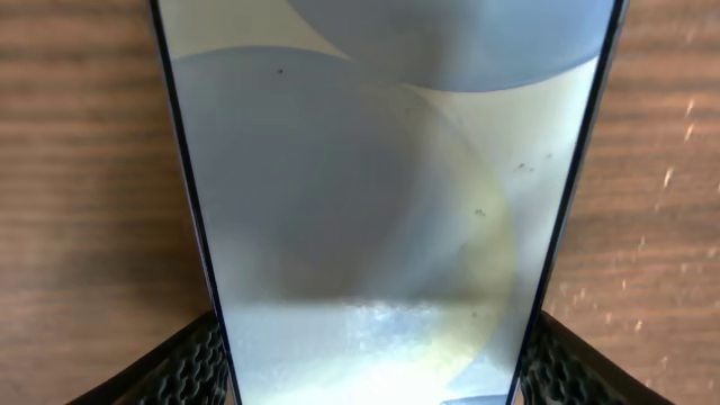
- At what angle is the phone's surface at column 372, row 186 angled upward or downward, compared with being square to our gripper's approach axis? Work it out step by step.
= Normal (right, down, forward): (0.00, 0.40, -0.92)
Fingers: (0.01, -0.44, 0.90)
Result: Upward by 3°.
